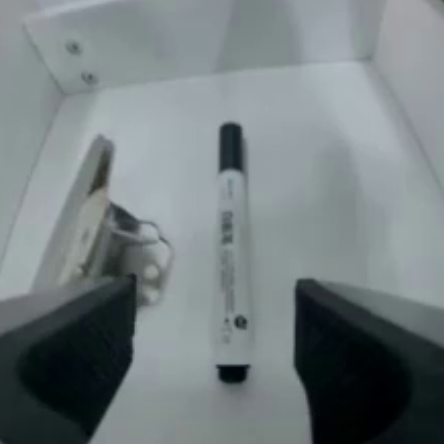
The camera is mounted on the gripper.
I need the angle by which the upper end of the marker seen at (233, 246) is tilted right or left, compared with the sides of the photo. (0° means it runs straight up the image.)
1 degree left.

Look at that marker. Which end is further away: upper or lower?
Upper.

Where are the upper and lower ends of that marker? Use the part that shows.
(231, 123) and (234, 381)

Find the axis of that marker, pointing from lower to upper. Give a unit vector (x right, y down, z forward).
(0.00, -0.95, 0.30)

